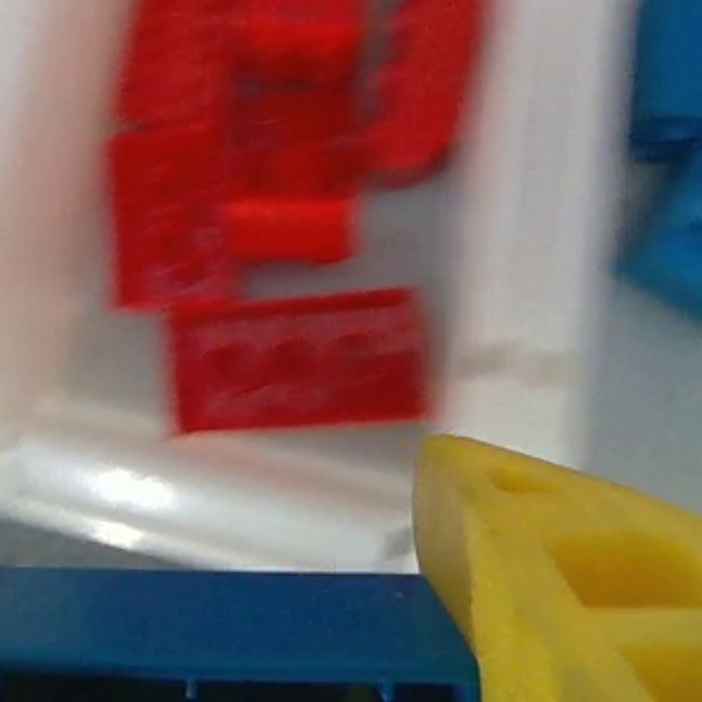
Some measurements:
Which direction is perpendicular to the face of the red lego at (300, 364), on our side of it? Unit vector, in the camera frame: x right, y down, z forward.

x=-0.04, y=-0.01, z=-1.00

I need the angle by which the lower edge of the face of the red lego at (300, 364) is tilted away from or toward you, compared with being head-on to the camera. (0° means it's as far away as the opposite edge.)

0°.

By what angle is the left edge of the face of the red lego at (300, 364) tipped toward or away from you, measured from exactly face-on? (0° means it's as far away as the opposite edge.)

5° away from me.

